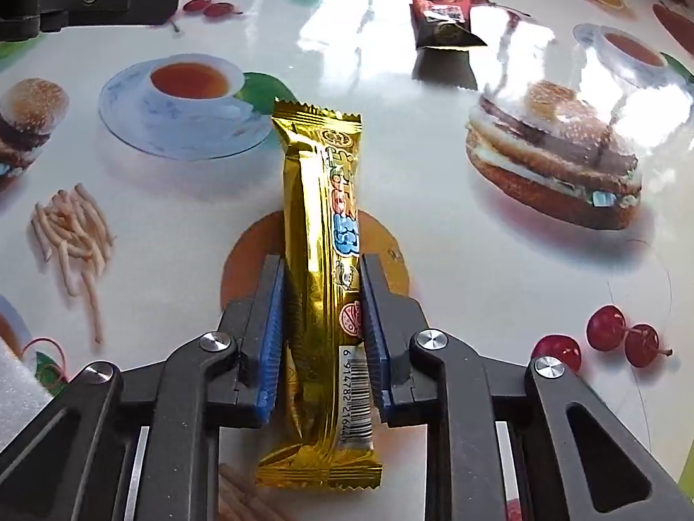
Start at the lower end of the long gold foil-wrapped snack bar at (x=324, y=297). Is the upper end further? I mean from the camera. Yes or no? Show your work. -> Ends: upper (x=318, y=100); lower (x=329, y=489)
Axis, lower to upper (right, down, forward): [-0.05, -0.96, 0.28]
Result: Yes
